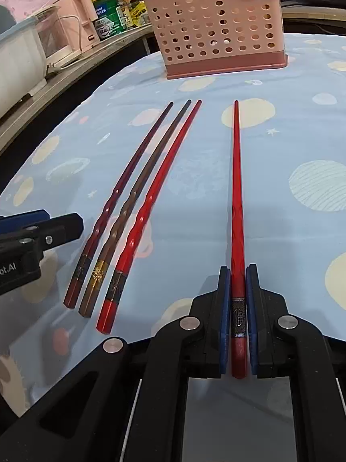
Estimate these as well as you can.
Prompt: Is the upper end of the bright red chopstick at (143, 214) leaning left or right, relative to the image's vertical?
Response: Right

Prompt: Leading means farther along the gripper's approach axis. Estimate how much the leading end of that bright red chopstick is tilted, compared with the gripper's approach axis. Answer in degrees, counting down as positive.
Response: -40

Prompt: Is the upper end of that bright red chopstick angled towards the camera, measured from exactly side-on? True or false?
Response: False

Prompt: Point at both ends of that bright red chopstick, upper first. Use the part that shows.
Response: (200, 100) and (102, 333)

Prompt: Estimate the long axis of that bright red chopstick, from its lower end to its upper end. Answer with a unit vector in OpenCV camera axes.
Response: x=0.29, y=-0.85, z=0.45

